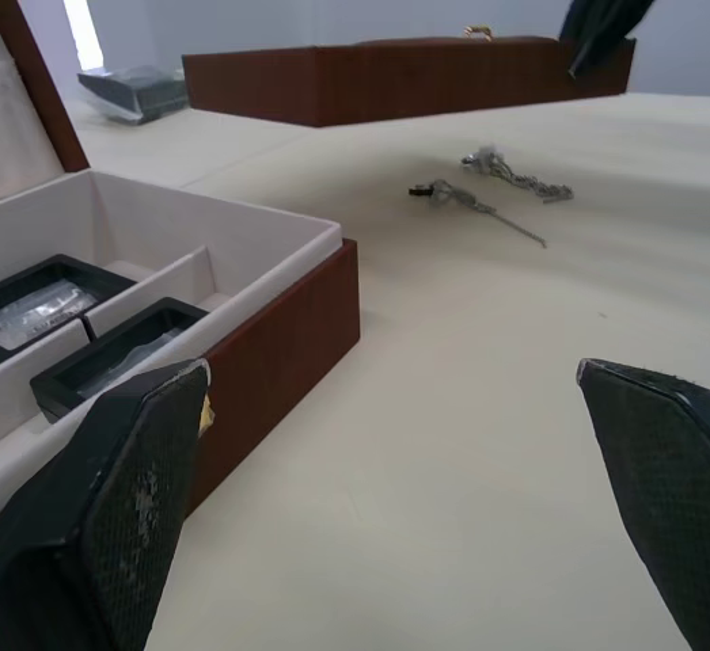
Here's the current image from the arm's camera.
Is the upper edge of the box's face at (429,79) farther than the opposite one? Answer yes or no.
No

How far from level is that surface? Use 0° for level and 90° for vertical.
88°

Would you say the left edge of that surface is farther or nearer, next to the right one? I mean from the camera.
Nearer

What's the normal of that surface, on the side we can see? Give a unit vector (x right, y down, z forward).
x=0.55, y=0.43, z=-0.71

